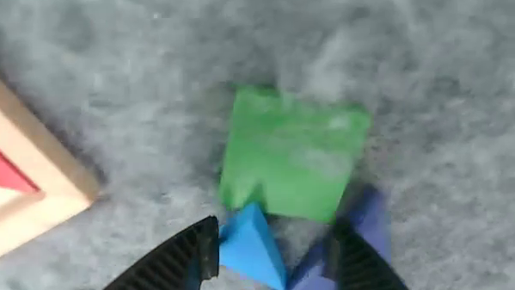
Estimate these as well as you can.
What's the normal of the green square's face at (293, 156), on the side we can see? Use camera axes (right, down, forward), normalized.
[0.04, 0.45, -0.89]
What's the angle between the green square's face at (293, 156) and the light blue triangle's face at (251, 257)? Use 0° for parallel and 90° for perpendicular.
13 degrees
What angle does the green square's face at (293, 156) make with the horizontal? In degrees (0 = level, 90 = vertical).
3 degrees
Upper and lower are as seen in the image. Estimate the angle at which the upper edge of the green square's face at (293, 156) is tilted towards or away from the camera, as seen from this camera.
29 degrees towards the camera
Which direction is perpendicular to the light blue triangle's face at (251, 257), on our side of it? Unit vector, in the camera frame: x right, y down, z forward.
[-0.07, 0.62, -0.78]
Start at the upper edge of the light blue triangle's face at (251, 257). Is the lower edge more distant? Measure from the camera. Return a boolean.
true
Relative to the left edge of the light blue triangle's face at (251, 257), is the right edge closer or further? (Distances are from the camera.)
closer
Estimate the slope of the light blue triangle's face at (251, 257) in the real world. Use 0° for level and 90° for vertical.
10 degrees
